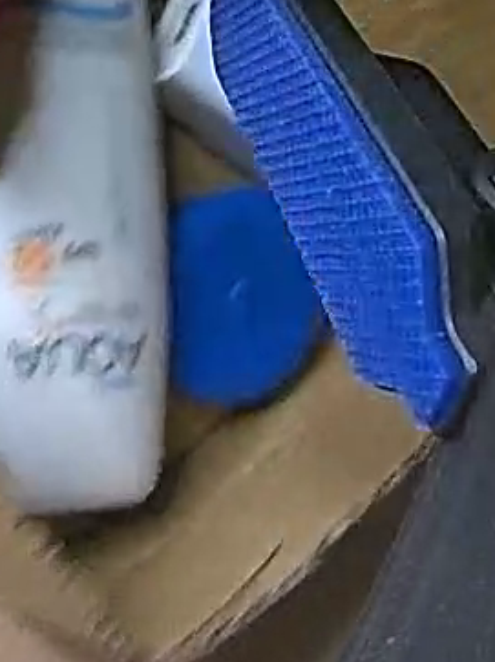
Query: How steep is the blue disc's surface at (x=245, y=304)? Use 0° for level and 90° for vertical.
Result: 6°.
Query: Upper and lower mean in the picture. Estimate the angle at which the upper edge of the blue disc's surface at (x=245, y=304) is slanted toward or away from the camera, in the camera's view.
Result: Toward by 3°.
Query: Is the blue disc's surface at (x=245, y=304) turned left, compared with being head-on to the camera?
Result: No.
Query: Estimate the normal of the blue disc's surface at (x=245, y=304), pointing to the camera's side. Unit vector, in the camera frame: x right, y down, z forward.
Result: x=0.54, y=0.07, z=-0.84
